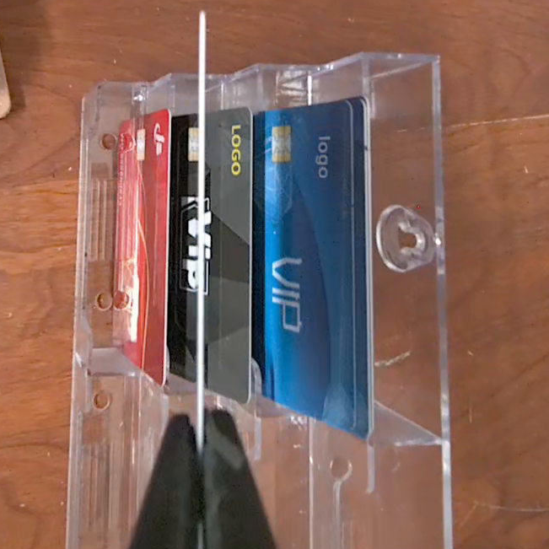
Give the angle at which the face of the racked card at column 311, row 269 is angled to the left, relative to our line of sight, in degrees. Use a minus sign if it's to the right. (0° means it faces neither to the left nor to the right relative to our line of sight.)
31

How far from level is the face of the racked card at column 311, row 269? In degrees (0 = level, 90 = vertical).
52°

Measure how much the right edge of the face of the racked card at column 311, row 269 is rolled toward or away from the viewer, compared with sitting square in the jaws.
41° toward

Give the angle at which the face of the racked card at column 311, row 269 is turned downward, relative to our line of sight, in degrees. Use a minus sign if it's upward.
6

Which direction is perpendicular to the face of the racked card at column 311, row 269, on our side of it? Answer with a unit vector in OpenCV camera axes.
x=-0.56, y=0.09, z=-0.82

